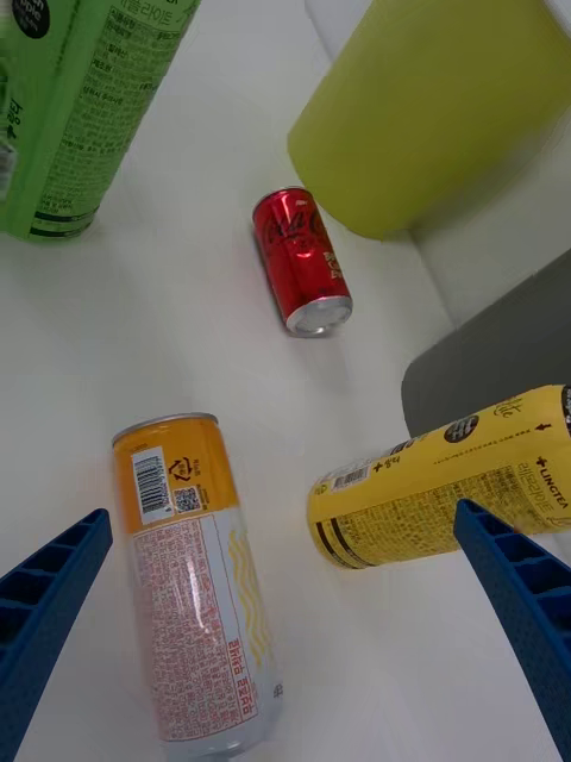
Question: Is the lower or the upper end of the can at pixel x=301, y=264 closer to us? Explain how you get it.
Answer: Ends: lower x=325, y=332; upper x=276, y=191
Axis, upper to lower (right, down, forward): (0.28, 0.92, -0.26)
Result: the lower end

